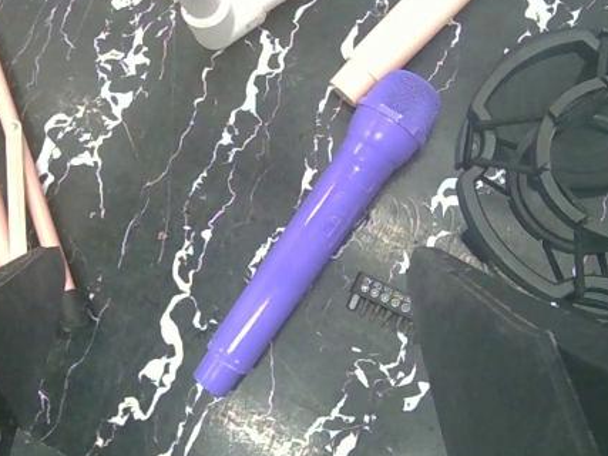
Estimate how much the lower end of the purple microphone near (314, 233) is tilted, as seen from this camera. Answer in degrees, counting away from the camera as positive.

2

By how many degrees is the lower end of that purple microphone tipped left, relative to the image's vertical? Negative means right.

35

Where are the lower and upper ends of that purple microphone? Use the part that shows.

(207, 389) and (421, 78)

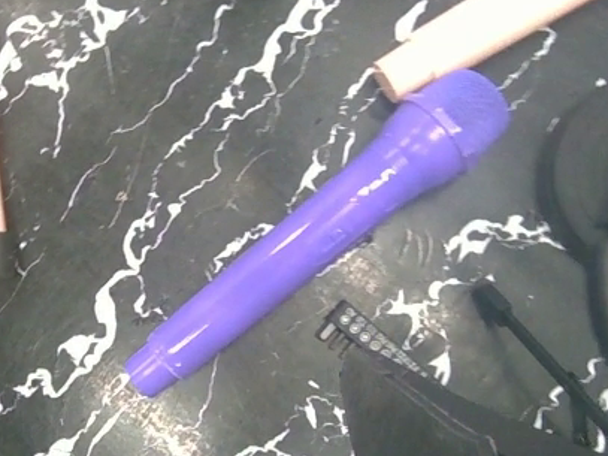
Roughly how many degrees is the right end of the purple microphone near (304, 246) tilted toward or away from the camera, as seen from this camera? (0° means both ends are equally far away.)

2° away

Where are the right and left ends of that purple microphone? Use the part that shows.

(496, 88) and (133, 385)

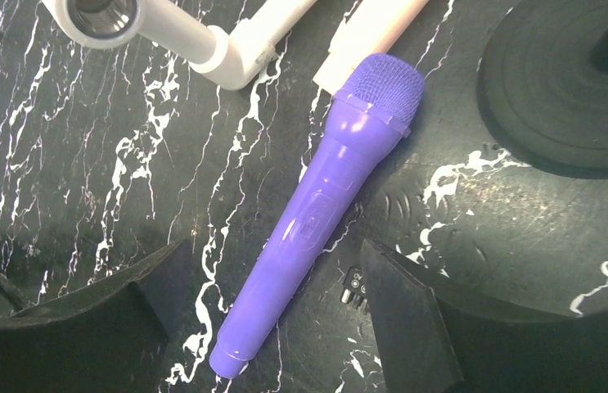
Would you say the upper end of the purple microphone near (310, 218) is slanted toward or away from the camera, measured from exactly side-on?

toward

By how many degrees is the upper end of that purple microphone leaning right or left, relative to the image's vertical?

31° right

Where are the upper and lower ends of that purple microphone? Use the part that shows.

(403, 61) and (217, 374)

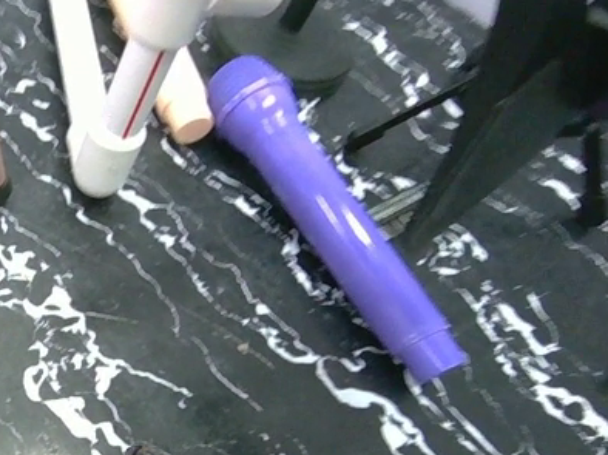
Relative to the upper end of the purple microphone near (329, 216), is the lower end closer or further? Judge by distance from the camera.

closer

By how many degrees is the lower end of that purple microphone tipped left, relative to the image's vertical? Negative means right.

-36

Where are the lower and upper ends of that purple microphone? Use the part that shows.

(444, 374) and (220, 68)

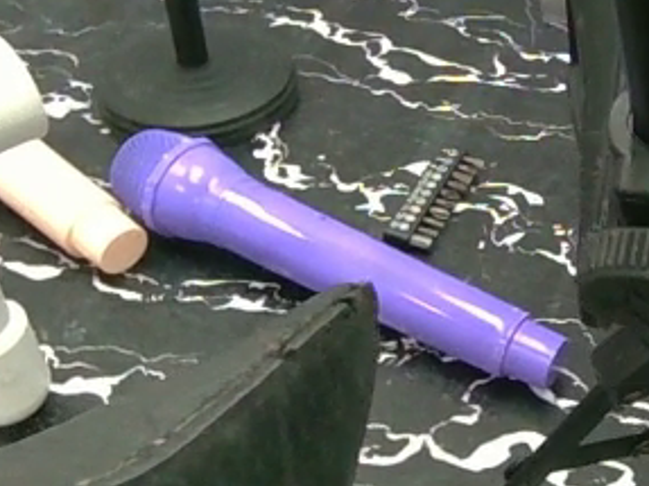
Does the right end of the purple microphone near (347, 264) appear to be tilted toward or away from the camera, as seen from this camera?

toward

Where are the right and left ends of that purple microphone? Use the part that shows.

(558, 363) and (116, 154)

